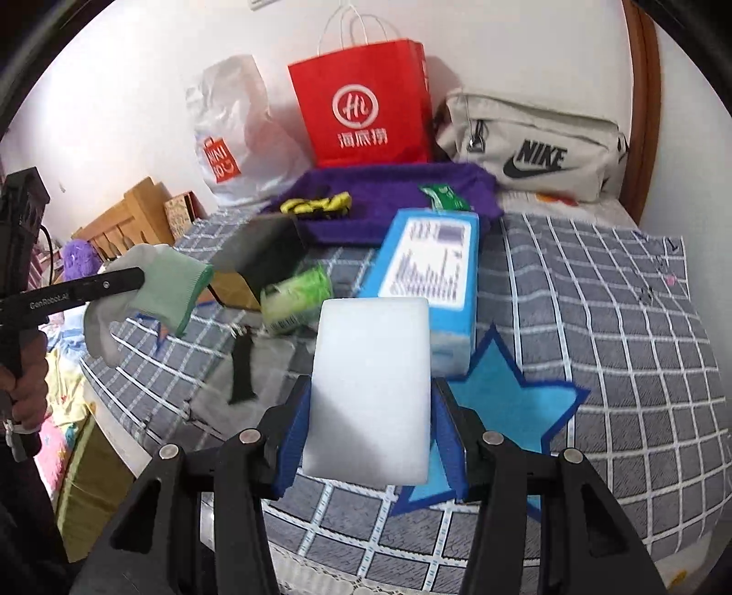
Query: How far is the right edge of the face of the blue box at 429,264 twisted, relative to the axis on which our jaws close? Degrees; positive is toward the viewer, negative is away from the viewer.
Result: 11
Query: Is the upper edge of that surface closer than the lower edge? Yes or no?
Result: No.
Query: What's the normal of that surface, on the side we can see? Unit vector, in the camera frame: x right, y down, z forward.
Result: x=-0.19, y=-0.67, z=-0.71
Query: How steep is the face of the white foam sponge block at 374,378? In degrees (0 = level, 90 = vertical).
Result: 14°.
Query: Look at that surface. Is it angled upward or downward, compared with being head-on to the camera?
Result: Upward.
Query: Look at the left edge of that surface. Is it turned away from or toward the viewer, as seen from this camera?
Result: Away from the viewer.
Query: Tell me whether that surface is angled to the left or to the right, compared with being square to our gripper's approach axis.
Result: To the left.
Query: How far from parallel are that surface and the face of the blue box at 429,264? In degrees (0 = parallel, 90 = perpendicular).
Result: 13°.
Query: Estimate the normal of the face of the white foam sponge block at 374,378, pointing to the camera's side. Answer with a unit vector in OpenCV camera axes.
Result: x=-0.17, y=-0.50, z=-0.85
